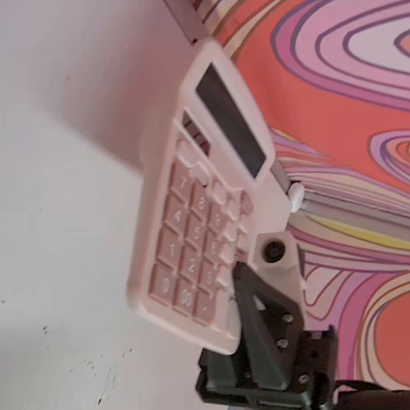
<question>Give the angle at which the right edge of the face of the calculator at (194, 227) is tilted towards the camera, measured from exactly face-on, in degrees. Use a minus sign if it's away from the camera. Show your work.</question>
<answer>Normal (right, down, forward): (0.87, -0.02, -0.49)
Result: -59</answer>
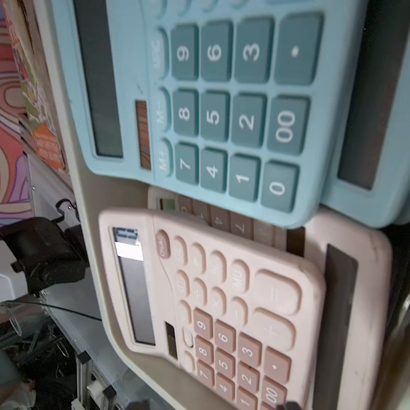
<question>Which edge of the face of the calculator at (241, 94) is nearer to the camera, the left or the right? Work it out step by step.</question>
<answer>Normal (right, down, forward): (-0.64, 0.25, -0.73)
Result: the right edge</answer>
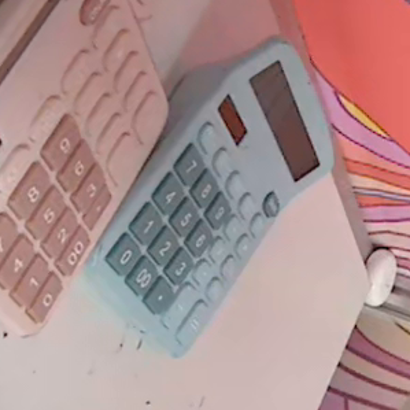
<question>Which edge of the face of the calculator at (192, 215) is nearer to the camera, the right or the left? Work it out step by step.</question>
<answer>Normal (right, down, forward): (0.75, 0.38, -0.54)
Result: the left edge</answer>
